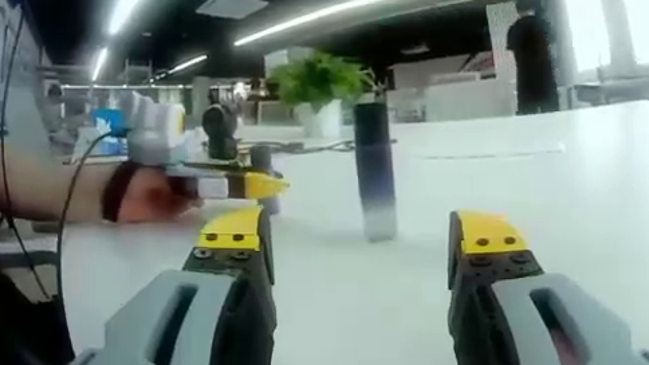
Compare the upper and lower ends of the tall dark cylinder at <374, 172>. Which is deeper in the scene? The lower end
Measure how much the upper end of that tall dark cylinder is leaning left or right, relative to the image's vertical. 5 degrees left
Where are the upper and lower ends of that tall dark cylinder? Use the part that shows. <368, 102> and <381, 240>
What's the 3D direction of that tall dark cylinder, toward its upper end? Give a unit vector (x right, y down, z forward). x=-0.10, y=-0.96, z=-0.26
